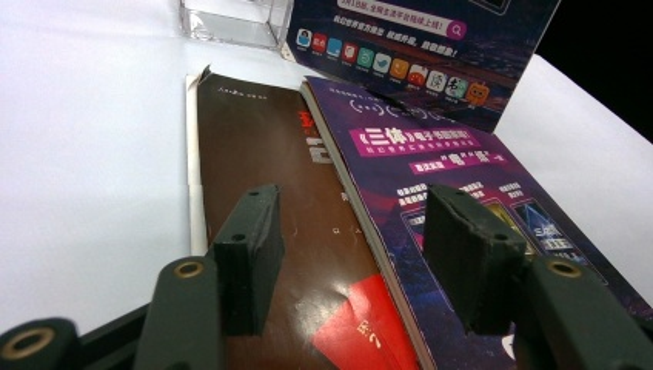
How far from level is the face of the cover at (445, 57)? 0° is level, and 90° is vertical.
68°

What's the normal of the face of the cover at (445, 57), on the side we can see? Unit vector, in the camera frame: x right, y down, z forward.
[-0.13, 0.35, -0.93]

